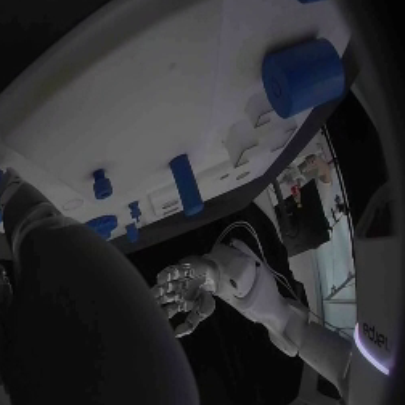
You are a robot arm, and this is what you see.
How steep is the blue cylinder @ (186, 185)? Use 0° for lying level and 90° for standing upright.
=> 86 degrees
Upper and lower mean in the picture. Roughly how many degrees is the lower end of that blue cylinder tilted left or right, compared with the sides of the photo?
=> right by 19 degrees
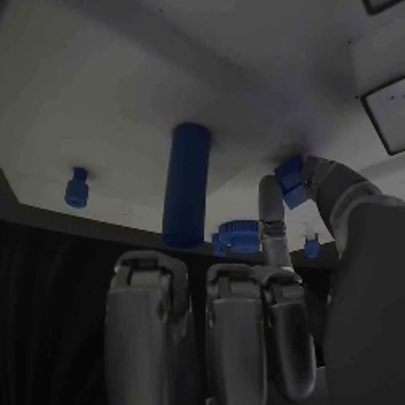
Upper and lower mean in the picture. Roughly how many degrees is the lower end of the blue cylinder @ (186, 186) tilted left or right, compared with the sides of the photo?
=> left by 6 degrees
